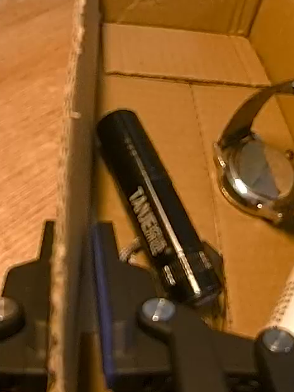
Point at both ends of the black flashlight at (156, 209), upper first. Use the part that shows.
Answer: (109, 113) and (200, 306)
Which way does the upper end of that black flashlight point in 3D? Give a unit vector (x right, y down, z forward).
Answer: (-0.38, -0.80, 0.48)
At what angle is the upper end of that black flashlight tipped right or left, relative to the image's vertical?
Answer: left by 25°
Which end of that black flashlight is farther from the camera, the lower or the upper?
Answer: upper
